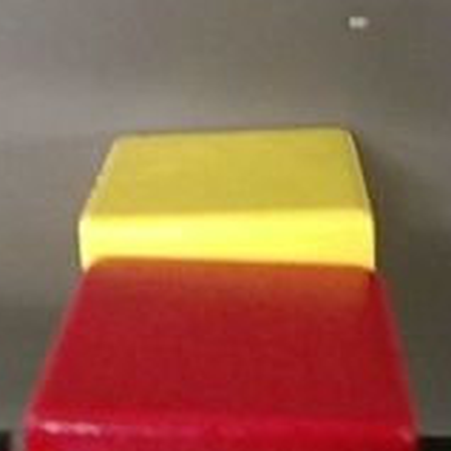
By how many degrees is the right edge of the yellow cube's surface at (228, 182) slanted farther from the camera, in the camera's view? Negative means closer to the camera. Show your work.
Normal (right, down, forward): [-0.03, -0.93, -0.37]
Result: -4
